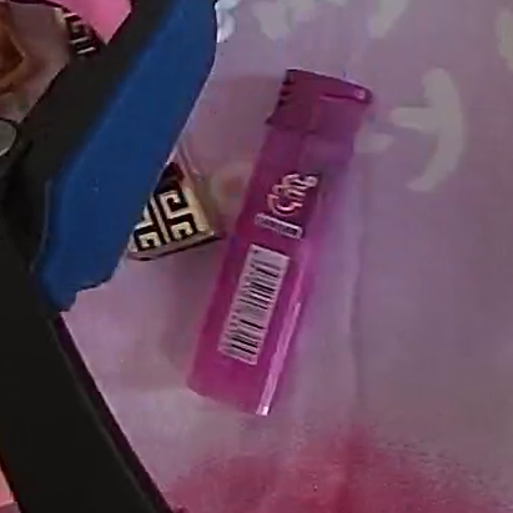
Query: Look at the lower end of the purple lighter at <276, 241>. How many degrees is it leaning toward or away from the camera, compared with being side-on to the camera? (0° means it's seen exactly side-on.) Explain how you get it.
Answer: Ends: lower <230, 405>; upper <327, 74>
Axis, upper to lower (right, down, forward): (-0.30, 0.95, 0.07)
Result: Away from the camera by 3°
